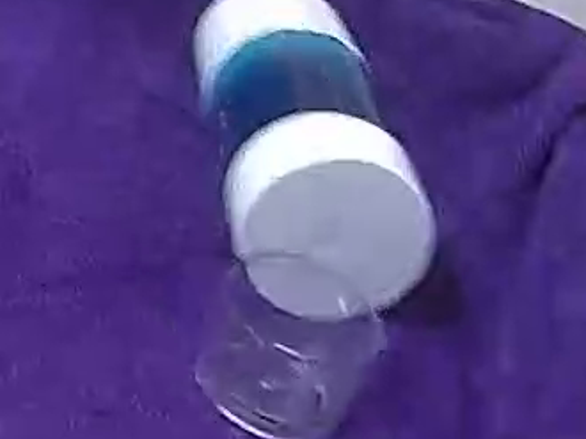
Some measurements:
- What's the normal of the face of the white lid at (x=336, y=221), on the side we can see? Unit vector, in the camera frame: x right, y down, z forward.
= [0.13, 0.51, -0.85]
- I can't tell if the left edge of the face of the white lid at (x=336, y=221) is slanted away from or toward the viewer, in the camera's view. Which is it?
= Toward
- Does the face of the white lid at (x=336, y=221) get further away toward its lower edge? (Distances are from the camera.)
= Yes
